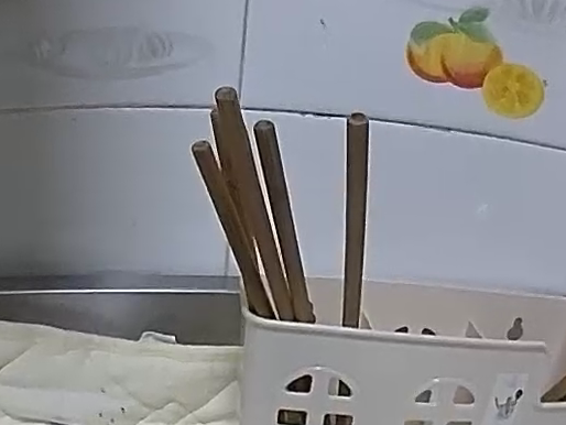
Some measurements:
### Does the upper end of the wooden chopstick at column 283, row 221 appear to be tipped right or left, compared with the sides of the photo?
Left.

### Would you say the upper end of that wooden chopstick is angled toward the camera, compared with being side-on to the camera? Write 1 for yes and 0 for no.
1

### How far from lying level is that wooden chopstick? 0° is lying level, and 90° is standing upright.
60 degrees.

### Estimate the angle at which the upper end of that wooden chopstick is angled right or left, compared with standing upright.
14 degrees left.

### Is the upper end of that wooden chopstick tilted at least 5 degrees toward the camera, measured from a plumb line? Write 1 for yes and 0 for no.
1

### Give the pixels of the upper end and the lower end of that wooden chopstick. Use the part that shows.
column 261, row 120 and column 305, row 323

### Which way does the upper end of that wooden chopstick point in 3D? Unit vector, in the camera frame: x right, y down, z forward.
(-0.16, -0.75, -0.65)

